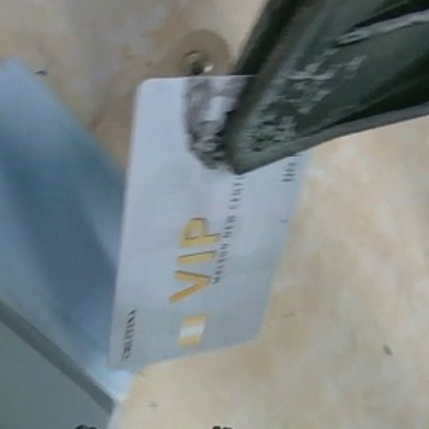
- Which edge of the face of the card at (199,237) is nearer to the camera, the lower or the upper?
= The upper edge
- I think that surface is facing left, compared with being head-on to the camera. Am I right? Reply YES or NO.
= NO
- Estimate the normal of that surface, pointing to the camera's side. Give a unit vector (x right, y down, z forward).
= x=0.50, y=0.46, z=-0.73
